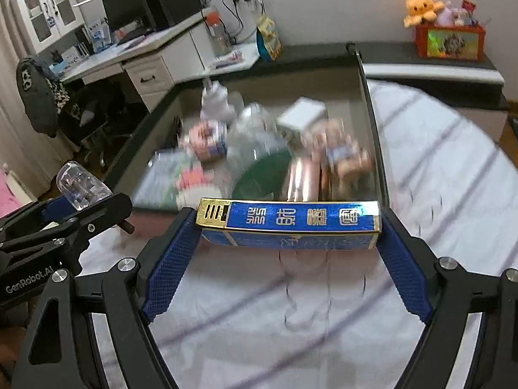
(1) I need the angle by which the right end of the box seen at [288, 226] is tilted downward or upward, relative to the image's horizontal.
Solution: 2 degrees downward
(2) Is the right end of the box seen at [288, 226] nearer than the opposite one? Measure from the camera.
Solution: yes
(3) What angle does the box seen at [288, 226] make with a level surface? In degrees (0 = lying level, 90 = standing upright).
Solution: 6 degrees
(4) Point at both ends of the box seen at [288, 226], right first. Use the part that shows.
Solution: [380, 226] and [196, 219]
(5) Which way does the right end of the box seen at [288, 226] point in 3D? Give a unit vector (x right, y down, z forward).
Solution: (0.97, 0.03, -0.25)
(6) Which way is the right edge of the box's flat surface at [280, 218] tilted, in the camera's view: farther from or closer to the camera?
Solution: closer to the camera
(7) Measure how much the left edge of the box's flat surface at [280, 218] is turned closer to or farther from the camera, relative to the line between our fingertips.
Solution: 8 degrees farther from the camera
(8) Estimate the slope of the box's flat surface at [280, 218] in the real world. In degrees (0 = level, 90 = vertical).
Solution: 10 degrees
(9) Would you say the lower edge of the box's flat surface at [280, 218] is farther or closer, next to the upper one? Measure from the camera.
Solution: closer
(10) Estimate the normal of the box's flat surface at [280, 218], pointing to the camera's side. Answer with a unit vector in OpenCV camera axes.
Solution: (-0.21, -0.48, -0.85)
